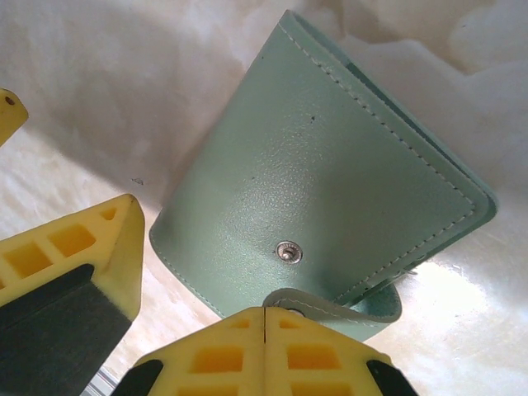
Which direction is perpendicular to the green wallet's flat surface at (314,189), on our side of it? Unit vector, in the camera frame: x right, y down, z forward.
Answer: [-0.39, 0.33, -0.86]
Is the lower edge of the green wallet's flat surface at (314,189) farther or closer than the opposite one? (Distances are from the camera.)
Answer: Farther.
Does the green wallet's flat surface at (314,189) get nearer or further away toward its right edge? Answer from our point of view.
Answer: Nearer.
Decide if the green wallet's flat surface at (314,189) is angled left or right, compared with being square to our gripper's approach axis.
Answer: Left.
